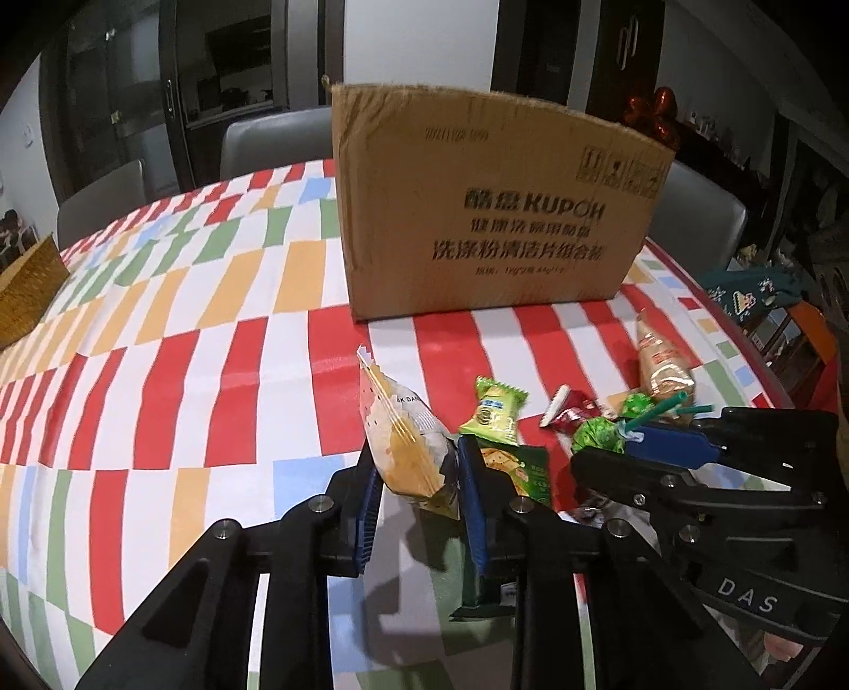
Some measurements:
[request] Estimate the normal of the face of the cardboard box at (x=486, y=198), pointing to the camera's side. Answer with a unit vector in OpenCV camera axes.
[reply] x=0.21, y=0.74, z=-0.64
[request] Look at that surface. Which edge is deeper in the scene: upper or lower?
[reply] Lower
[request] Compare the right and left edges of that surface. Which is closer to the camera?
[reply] Left
